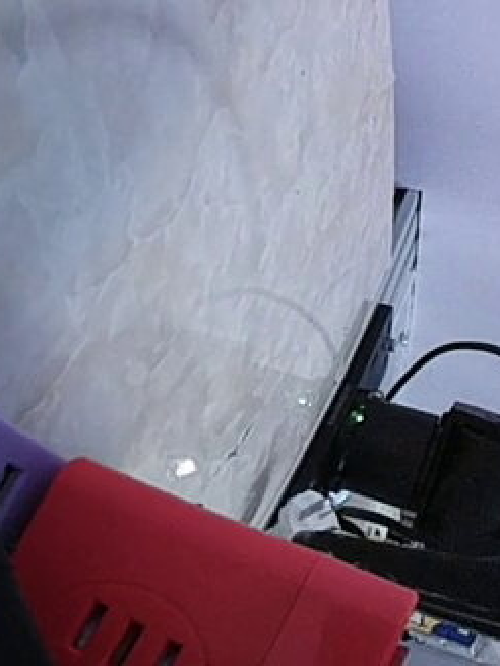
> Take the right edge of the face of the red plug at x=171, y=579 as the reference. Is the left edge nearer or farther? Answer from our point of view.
farther
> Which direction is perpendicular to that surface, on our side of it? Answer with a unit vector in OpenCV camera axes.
x=-0.17, y=-0.24, z=-0.96
